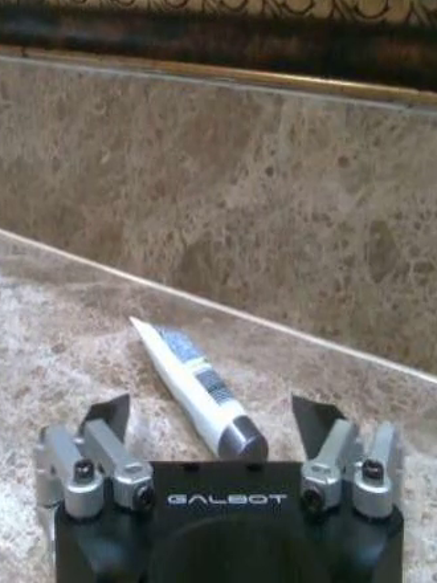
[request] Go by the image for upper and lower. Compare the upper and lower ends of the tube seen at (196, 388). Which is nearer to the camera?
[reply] lower
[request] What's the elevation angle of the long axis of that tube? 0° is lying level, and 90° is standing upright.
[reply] 33 degrees
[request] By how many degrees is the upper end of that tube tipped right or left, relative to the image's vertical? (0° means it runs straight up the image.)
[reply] 38 degrees left
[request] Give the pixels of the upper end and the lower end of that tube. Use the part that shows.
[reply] (136, 310) and (259, 469)
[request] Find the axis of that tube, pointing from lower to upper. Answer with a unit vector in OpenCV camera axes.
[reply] [-0.56, -0.38, 0.74]
